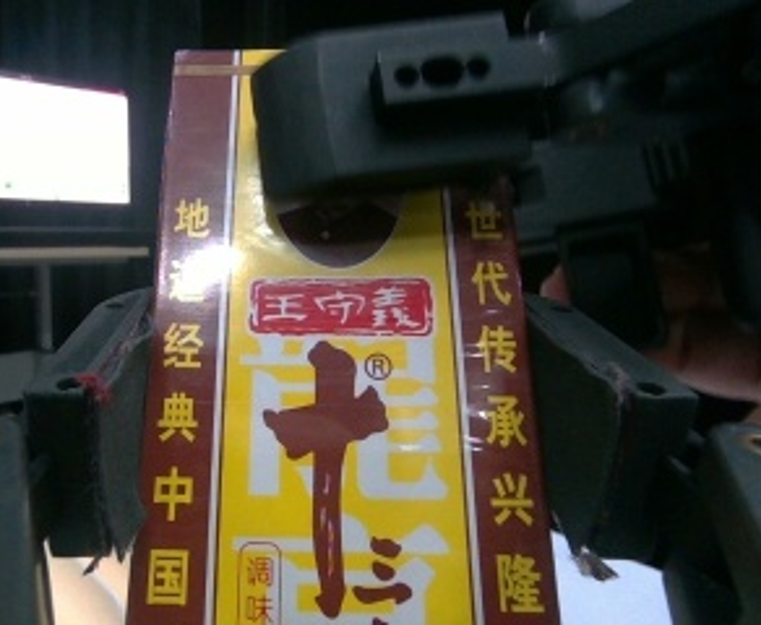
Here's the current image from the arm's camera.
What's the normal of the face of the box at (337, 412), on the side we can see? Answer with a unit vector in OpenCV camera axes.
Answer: x=0.12, y=-0.31, z=-0.94
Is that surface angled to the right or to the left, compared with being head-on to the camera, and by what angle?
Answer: 3° right
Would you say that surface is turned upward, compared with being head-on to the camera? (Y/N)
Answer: Y
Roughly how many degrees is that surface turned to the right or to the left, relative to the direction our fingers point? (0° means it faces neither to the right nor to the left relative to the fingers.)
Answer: 3° left
